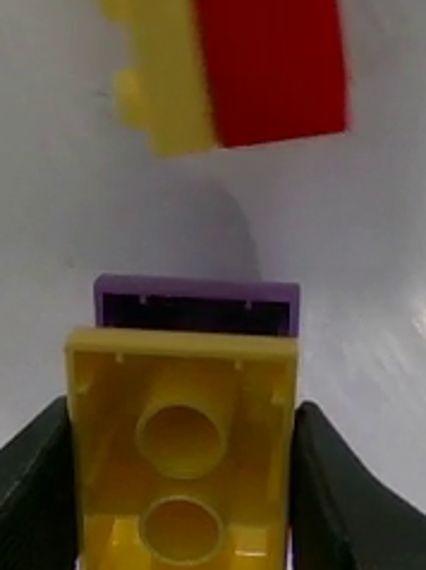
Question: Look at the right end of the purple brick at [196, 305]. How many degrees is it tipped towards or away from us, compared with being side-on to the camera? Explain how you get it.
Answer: Ends: right [298, 311]; left [93, 300]
Axis, left to right (right, down, forward): x=1.00, y=0.05, z=-0.04
Result: towards us by 3°

